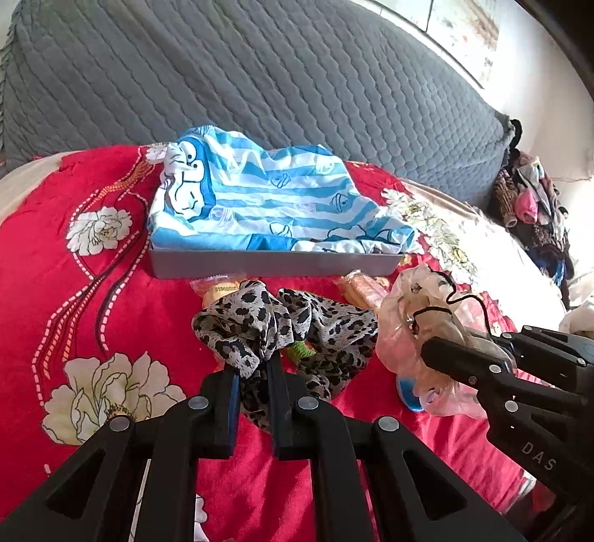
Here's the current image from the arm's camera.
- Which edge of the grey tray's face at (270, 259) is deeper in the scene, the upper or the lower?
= The lower edge.
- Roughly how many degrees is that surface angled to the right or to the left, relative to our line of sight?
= 15 deg to the right.
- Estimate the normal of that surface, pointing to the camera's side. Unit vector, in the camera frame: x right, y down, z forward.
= x=0.27, y=0.68, z=-0.68
